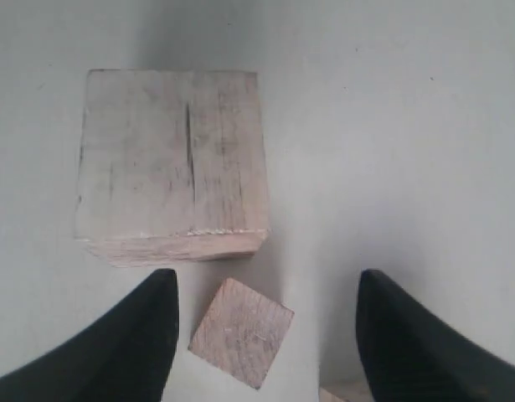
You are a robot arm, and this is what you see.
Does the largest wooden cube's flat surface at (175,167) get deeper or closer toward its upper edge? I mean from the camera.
Deeper
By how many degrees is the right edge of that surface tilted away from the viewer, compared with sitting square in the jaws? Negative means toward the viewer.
6
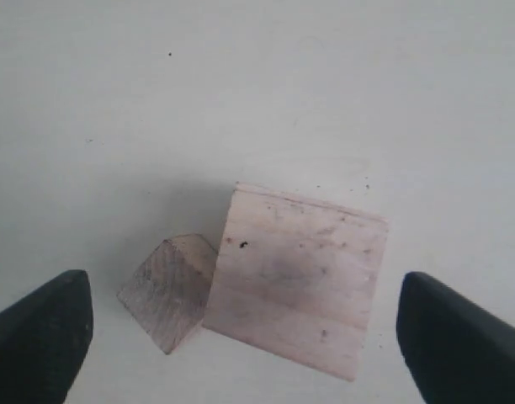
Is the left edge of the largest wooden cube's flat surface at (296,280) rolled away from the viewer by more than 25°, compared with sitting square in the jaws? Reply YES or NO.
NO
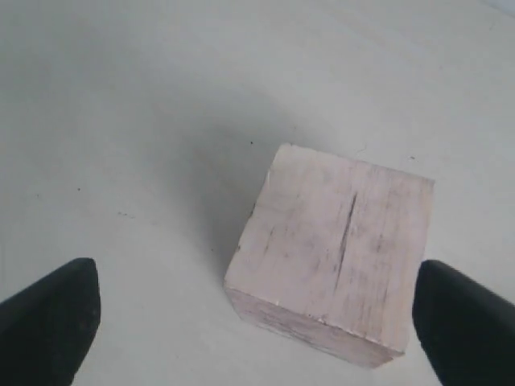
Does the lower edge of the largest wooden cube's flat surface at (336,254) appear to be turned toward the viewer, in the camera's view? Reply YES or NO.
YES
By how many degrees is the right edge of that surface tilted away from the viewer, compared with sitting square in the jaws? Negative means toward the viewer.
-6
